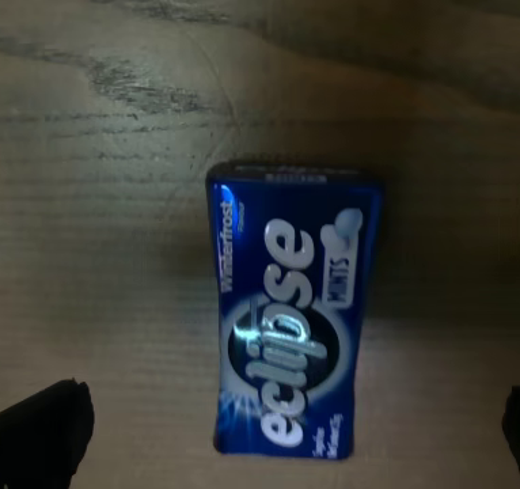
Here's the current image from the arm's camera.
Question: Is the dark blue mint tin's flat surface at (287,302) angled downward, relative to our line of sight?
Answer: Yes.

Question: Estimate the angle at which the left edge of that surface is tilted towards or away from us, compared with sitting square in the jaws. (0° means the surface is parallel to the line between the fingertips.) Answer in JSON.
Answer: {"direction": "none", "degrees": 0}

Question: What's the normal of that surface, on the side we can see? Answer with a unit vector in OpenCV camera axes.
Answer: (-0.10, 0.31, -0.95)

